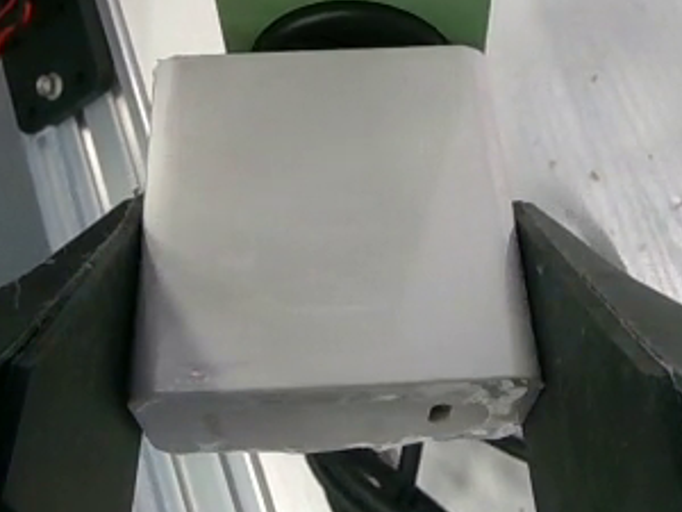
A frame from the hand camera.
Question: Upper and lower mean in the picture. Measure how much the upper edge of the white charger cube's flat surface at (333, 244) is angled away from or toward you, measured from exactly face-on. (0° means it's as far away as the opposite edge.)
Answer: Away by 24 degrees

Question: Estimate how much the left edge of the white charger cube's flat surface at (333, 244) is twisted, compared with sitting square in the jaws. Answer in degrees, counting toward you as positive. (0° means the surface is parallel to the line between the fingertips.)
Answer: -1

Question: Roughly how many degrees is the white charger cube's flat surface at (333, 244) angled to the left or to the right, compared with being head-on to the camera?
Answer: Left by 2 degrees

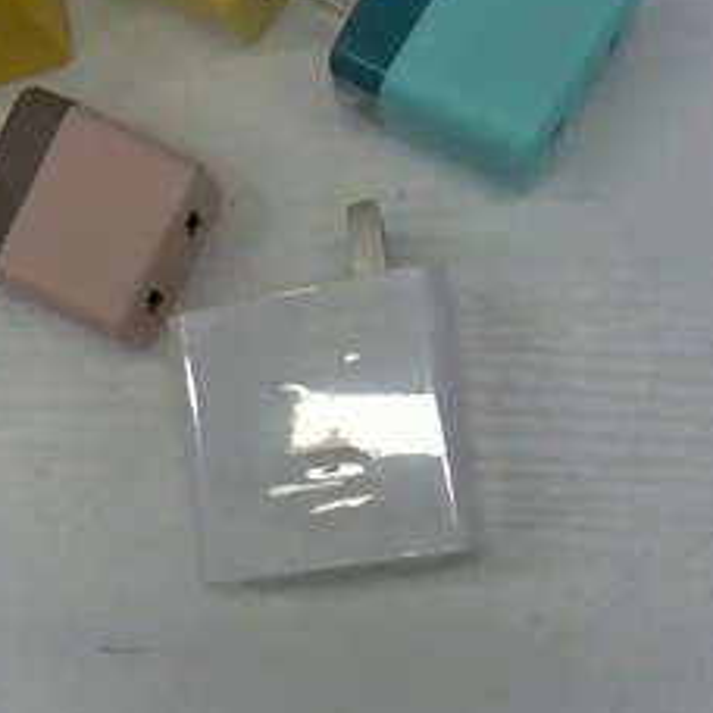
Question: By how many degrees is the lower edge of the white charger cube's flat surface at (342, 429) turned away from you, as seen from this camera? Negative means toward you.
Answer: -7

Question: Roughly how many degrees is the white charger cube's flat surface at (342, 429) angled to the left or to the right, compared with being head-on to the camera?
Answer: Left by 6 degrees

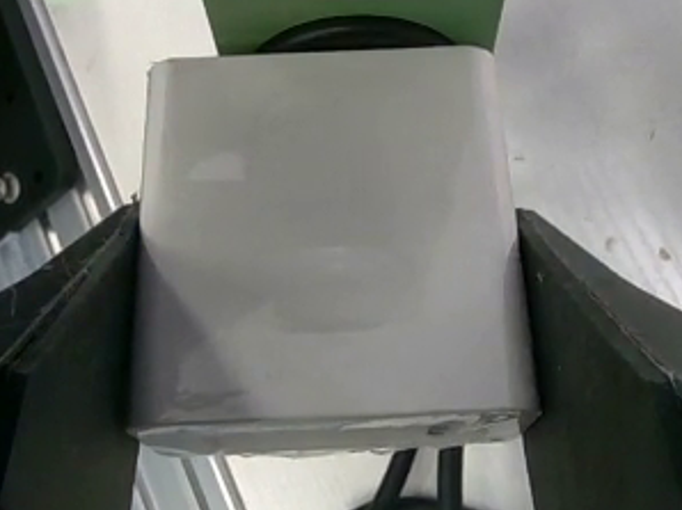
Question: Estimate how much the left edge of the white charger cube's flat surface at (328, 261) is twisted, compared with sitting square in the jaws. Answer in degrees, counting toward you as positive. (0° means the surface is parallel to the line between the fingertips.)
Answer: -1

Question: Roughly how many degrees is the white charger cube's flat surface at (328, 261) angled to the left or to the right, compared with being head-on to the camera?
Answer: Left by 3 degrees

